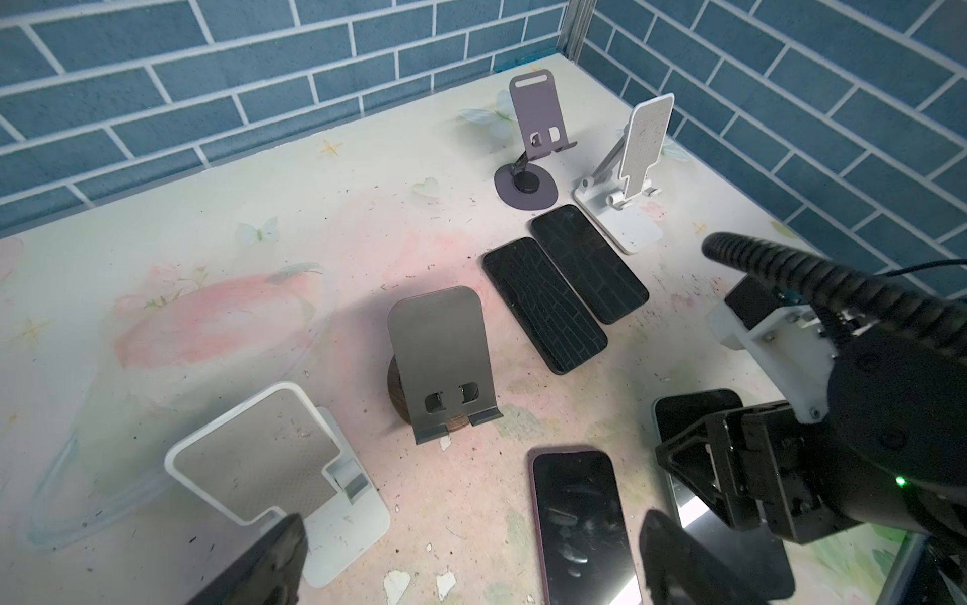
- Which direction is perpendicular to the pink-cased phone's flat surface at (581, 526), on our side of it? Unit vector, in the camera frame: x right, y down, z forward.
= x=0.13, y=-0.49, z=-0.86
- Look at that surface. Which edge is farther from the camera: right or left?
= right
